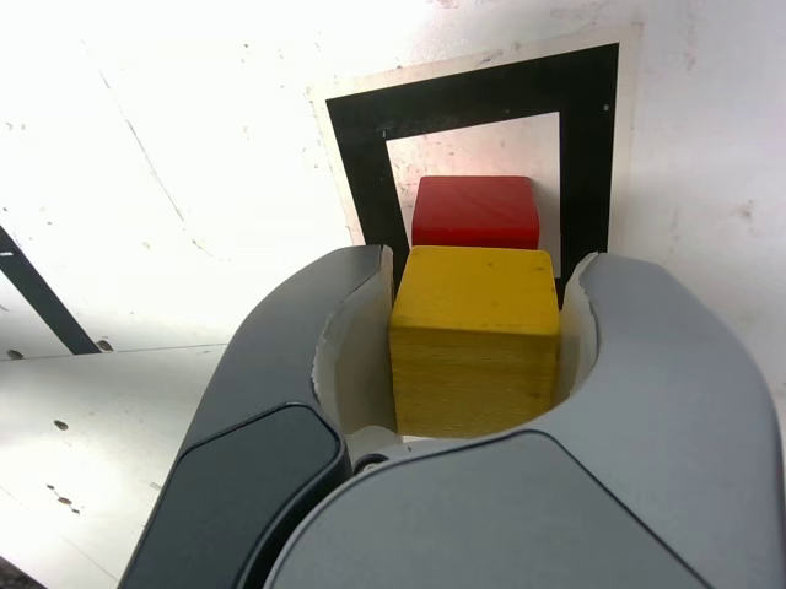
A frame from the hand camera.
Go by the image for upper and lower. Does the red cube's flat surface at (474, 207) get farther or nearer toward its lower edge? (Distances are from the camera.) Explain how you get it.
Normal (right, down, forward): x=-0.08, y=-0.77, z=-0.63
Result: nearer
